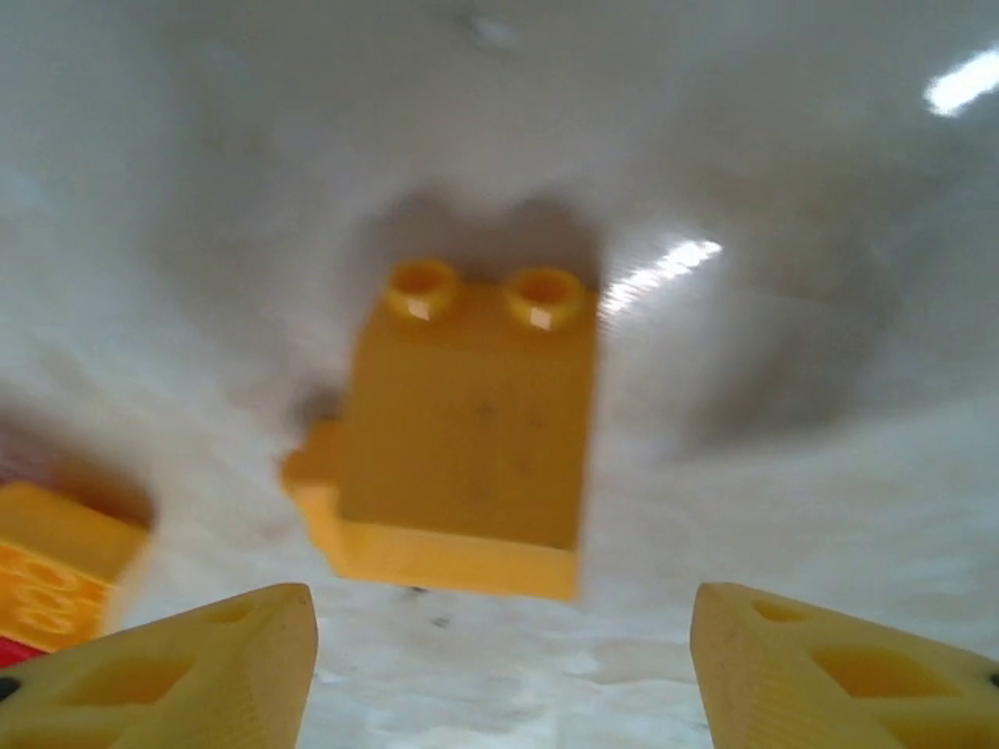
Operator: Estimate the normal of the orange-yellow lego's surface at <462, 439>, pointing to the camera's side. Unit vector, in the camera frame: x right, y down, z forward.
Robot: x=-0.15, y=-0.12, z=-0.98
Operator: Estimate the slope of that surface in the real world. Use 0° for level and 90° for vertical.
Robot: 49 degrees.
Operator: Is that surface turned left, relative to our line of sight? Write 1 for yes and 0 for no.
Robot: 1
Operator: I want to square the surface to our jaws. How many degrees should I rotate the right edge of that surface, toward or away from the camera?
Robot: Turn it 9 degrees away from the camera.
